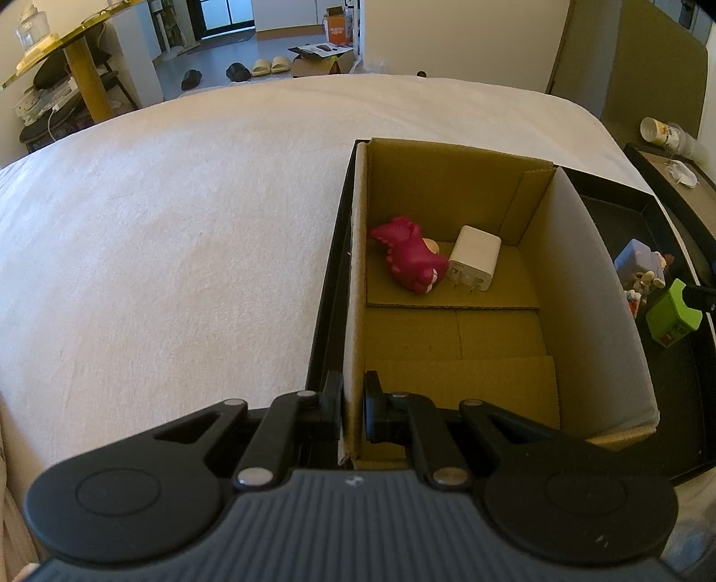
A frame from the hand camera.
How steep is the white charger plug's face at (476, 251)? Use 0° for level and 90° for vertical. 3°
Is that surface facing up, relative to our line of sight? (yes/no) yes
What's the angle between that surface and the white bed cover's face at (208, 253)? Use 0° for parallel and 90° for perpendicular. 3°
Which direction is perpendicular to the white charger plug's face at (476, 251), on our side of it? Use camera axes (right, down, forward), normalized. (0.03, -0.53, -0.85)
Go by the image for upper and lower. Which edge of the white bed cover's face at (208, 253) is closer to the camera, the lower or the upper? lower
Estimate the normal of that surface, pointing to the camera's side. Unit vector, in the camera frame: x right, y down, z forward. (-0.02, -0.54, -0.84)
